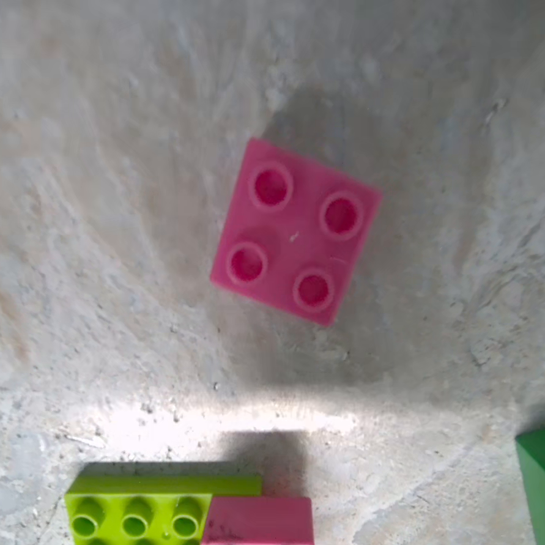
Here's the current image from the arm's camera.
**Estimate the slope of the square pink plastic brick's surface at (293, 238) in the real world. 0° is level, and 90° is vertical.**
1 degree

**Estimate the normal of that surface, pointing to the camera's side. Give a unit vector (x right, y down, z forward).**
x=0.00, y=0.17, z=-0.98

